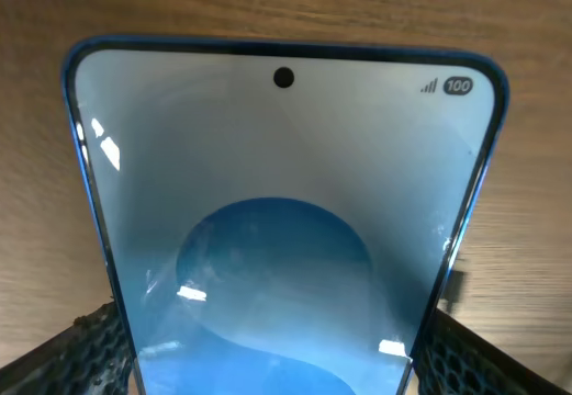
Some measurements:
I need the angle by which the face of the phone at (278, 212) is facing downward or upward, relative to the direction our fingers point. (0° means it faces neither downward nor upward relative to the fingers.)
0 degrees

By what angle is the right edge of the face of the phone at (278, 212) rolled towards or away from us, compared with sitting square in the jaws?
towards us by 1 degree

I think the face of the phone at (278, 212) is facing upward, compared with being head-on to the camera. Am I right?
no

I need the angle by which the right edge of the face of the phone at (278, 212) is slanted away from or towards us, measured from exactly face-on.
towards us by 2 degrees

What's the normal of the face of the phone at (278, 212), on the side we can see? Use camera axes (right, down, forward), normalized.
x=-0.01, y=0.44, z=-0.90

